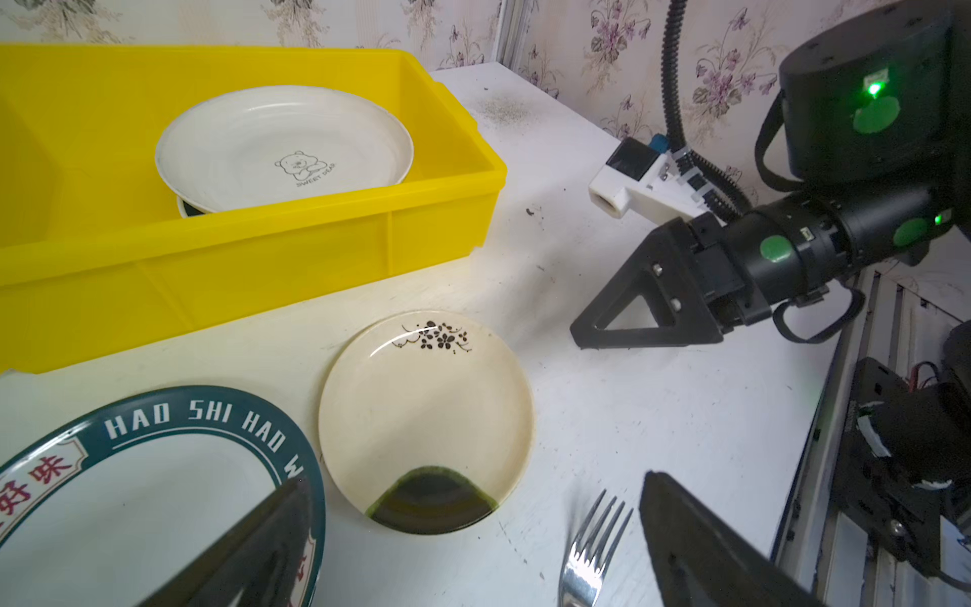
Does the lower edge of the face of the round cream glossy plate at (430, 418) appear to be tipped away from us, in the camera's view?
No.
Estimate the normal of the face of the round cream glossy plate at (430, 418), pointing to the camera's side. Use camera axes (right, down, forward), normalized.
x=0.20, y=-0.61, z=-0.76
